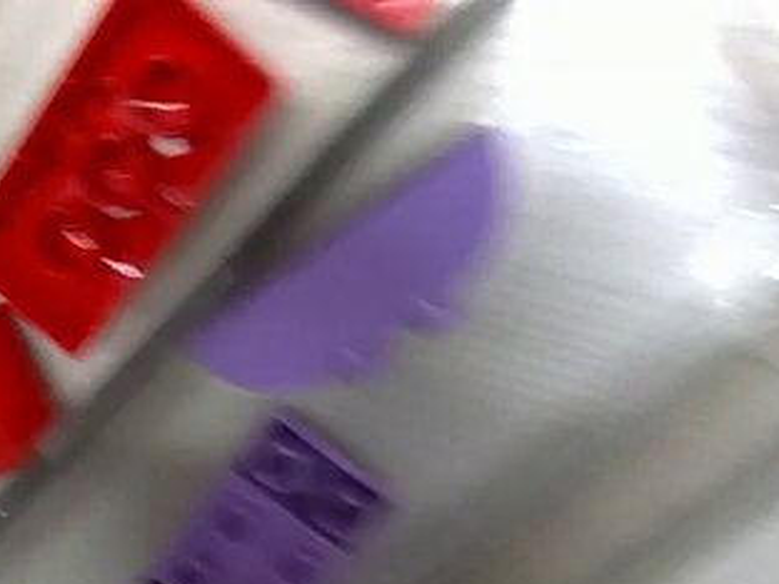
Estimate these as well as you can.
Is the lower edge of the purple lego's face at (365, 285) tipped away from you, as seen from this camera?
yes
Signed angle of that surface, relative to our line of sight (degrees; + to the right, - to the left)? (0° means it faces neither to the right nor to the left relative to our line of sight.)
-6
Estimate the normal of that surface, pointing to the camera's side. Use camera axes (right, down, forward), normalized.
(-0.07, 0.19, -0.98)
